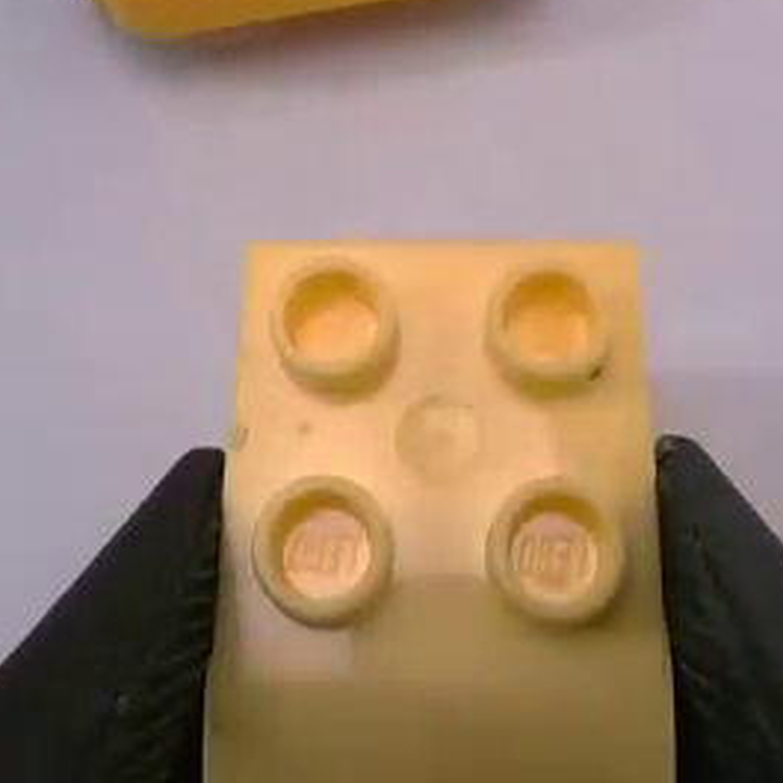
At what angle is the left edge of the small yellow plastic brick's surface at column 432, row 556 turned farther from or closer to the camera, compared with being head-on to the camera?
2 deg closer to the camera.
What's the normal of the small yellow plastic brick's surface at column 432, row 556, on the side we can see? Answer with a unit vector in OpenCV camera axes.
x=-0.01, y=-0.19, z=-0.98
